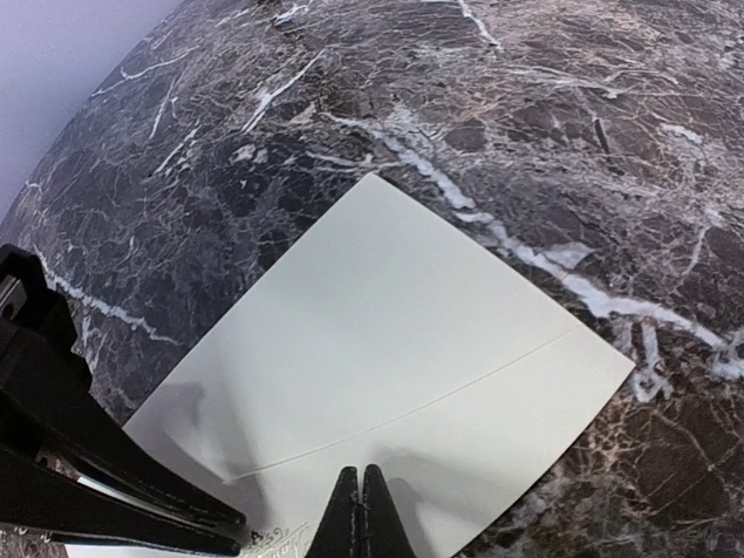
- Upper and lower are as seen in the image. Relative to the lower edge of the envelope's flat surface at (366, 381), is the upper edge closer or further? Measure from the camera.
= Further
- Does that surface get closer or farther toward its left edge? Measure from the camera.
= Farther
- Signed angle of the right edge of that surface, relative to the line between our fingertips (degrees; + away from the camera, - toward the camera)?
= -22
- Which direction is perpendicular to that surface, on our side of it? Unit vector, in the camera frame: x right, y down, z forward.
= (-0.36, -0.44, -0.82)
